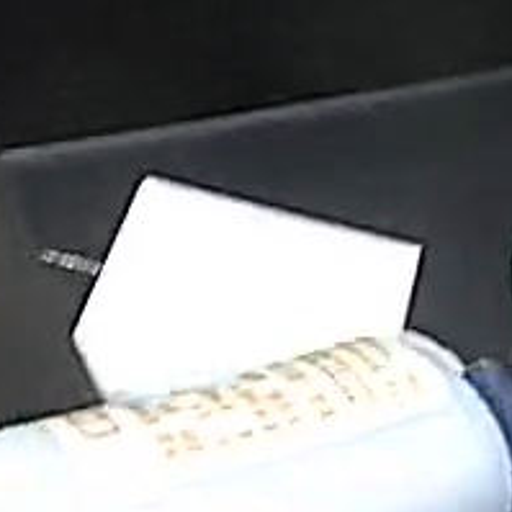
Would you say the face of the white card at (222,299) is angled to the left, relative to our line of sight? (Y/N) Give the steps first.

Normal (right, down, forward): [0.18, -0.69, -0.70]
Result: N

